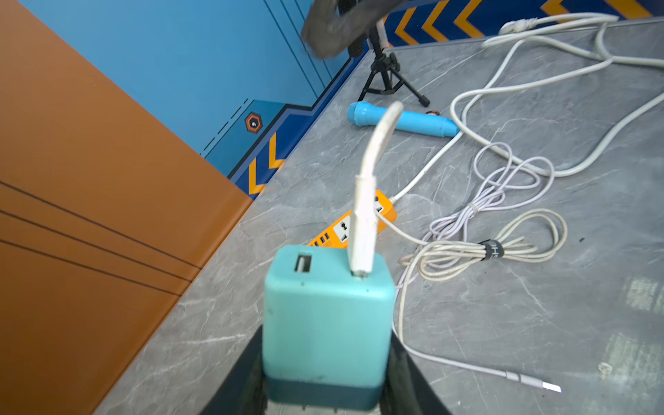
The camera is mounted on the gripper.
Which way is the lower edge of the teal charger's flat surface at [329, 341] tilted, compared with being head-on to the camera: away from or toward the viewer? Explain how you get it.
Normal (right, down, forward): (0.02, 0.20, -0.98)
Result: Away.
